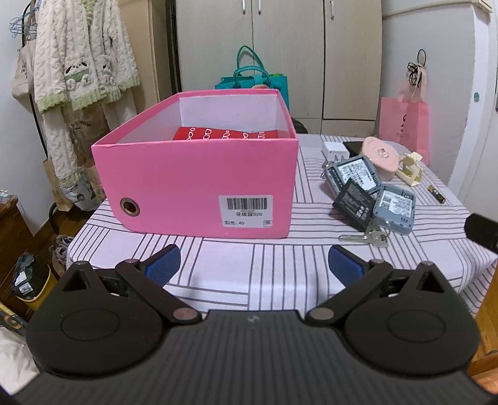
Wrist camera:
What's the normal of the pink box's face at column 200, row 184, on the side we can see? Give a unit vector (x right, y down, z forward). [-0.02, 0.60, -0.80]
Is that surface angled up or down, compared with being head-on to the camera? down
